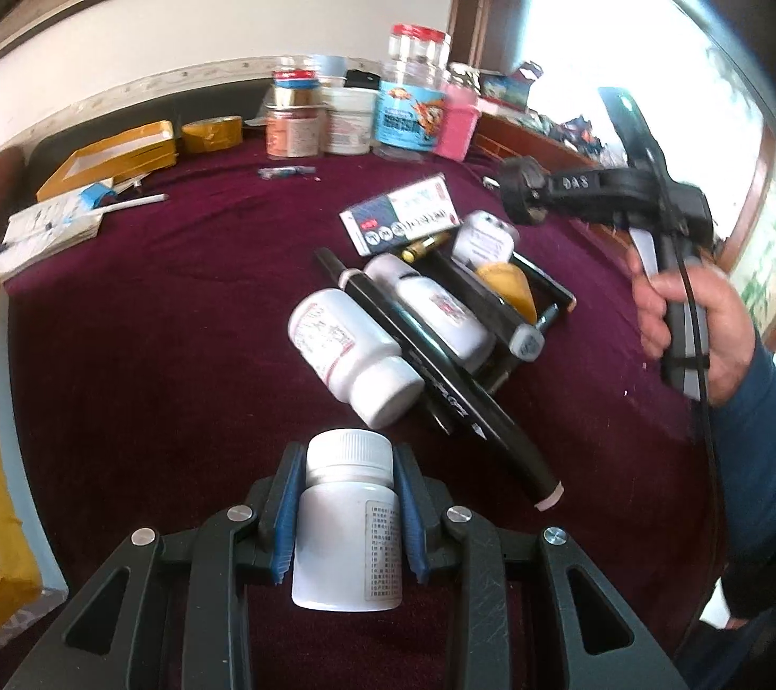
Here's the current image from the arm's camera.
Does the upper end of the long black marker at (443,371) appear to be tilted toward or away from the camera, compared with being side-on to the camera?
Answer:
Away from the camera.
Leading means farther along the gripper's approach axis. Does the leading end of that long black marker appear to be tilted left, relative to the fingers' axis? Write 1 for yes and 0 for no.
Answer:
1
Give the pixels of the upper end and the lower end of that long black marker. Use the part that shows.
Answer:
(317,249) and (558,501)
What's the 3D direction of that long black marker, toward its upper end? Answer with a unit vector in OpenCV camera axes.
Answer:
[-0.64, -0.67, 0.38]
